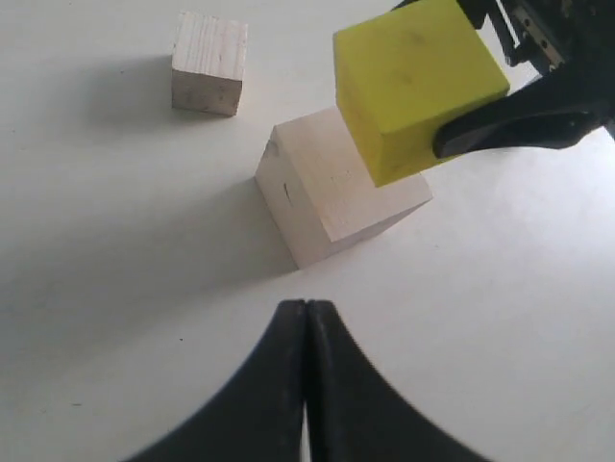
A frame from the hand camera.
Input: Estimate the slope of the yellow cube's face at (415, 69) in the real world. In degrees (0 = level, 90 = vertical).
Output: 23°
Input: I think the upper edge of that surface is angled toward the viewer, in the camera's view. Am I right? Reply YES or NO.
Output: NO
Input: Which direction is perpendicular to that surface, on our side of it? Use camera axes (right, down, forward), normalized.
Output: x=-0.14, y=-0.23, z=-0.96
